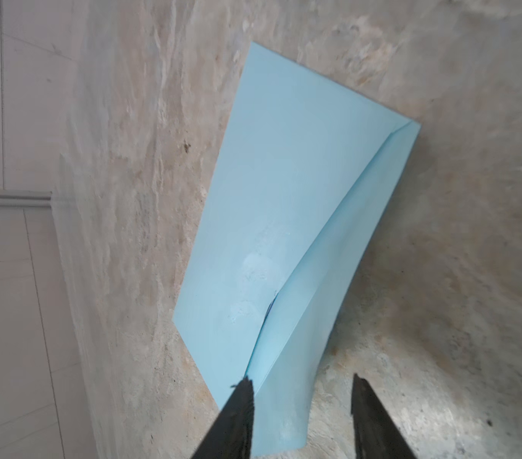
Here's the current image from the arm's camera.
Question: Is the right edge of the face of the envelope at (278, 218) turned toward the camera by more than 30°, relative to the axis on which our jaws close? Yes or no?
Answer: yes

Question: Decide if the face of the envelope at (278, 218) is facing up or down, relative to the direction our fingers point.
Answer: up

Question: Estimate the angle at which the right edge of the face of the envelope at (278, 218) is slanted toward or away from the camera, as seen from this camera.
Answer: toward the camera by 45°

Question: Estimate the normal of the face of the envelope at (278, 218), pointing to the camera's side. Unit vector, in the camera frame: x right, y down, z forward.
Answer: x=-0.76, y=0.02, z=-0.66

